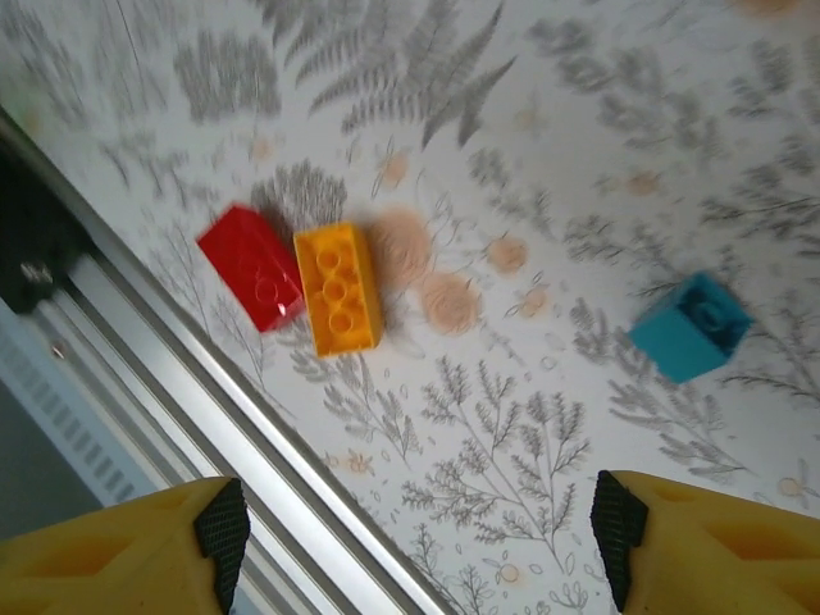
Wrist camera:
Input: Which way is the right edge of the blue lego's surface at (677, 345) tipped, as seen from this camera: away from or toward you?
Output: Toward
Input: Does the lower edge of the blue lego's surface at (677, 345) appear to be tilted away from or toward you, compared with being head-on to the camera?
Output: Away
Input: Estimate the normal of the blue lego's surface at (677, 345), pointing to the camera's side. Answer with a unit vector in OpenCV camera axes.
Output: [-0.65, 0.50, -0.57]
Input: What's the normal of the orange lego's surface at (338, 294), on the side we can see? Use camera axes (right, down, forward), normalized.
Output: [-0.17, 0.01, -0.99]
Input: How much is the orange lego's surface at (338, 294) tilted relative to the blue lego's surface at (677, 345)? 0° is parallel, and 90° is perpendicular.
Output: 47°
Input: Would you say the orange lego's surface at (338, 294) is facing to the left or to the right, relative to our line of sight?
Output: Left
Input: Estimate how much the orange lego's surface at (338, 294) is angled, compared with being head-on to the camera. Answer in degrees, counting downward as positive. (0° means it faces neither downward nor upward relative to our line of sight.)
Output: -1
